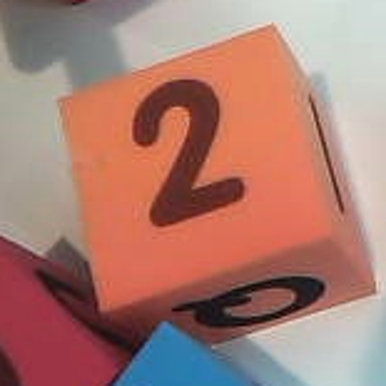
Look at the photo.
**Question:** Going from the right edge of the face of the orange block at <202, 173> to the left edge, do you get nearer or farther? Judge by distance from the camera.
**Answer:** Farther.

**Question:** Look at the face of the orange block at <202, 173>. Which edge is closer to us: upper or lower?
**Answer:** Lower.

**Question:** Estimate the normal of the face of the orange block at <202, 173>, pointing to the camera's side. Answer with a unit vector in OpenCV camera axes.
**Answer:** (-0.32, -0.30, -0.90)

